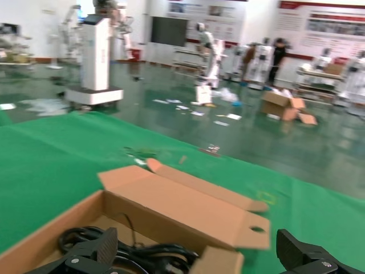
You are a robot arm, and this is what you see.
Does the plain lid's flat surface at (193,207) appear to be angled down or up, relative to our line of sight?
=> up
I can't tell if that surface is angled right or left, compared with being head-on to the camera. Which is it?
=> right
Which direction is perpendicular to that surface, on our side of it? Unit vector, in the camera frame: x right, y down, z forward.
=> [0.28, -0.96, -0.10]
